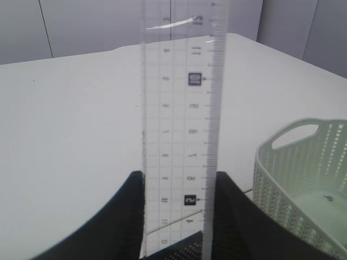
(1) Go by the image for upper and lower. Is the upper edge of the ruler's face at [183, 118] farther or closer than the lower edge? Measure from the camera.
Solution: Closer
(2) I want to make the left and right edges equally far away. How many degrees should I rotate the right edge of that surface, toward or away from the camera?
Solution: Turn it away from the camera by 2 degrees
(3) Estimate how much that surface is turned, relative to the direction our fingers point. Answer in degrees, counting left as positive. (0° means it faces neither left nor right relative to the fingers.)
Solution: 4
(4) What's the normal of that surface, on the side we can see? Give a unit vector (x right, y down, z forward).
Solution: (-0.07, 0.27, -0.96)
